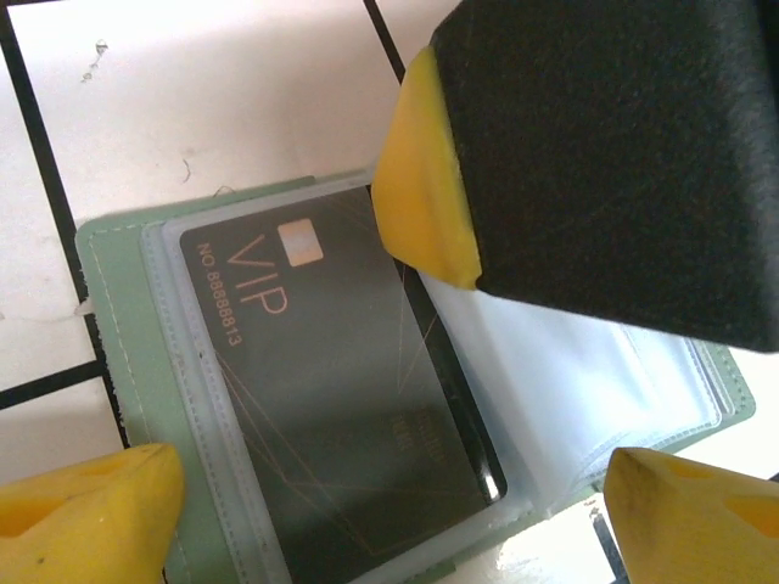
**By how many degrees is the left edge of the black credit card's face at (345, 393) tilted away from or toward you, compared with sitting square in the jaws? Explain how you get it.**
Normal (right, down, forward): [0.26, -0.27, -0.93]
Line between the fingertips: [1.00, 0.00, 0.00]
Result: 15 degrees toward.

